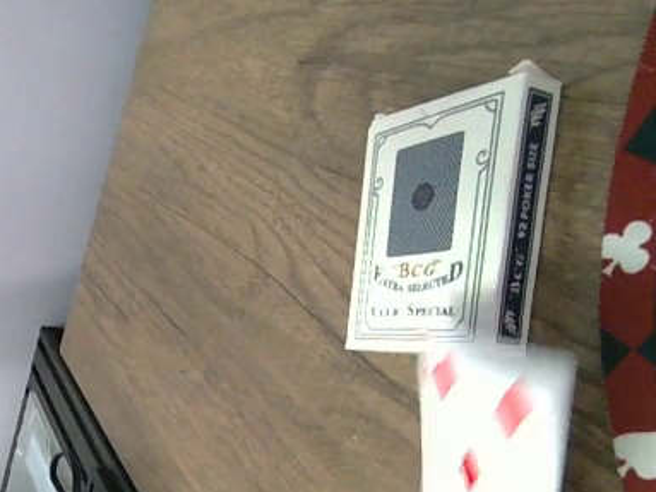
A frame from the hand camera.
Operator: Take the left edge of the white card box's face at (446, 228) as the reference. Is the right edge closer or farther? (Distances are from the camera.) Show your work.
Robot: Normal (right, down, forward): (-0.73, -0.16, -0.67)
Result: Closer
